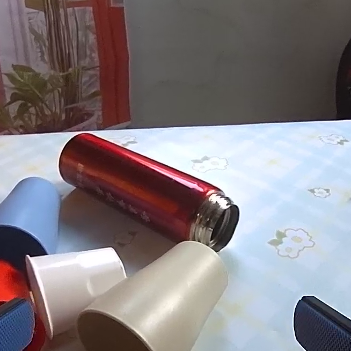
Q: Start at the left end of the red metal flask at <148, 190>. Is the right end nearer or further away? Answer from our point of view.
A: Nearer
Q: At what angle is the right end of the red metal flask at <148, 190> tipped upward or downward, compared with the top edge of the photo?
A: Downward by 26 degrees
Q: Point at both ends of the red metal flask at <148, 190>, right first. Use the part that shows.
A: <233, 232> and <62, 148>
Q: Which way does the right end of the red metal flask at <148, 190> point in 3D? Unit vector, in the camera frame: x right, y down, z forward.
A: x=0.76, y=0.34, z=-0.55
